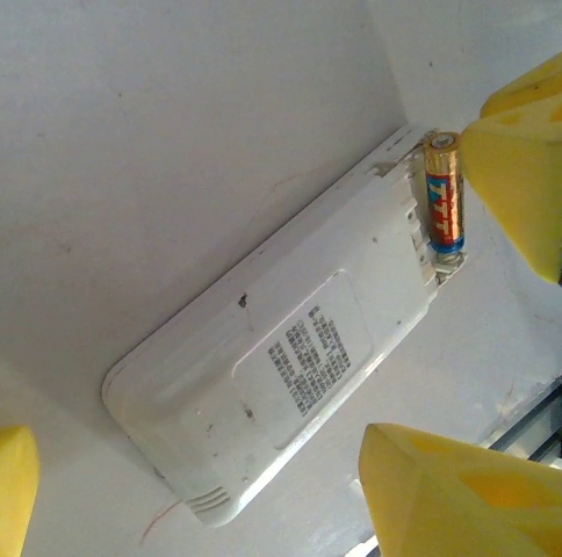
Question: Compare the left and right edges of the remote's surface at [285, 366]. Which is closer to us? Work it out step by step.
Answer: Normal (right, down, forward): (0.65, 0.16, -0.74)
Result: Left.

